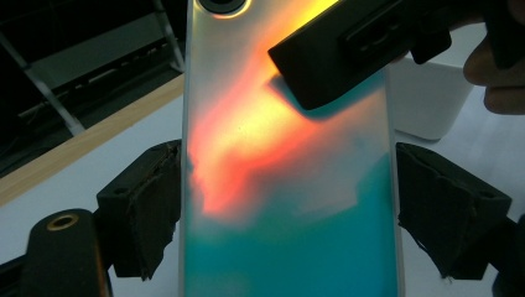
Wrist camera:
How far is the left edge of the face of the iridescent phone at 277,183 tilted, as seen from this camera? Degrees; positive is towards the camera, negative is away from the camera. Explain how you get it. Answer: Normal (right, down, forward): (0.03, -0.09, -1.00)
Result: 5
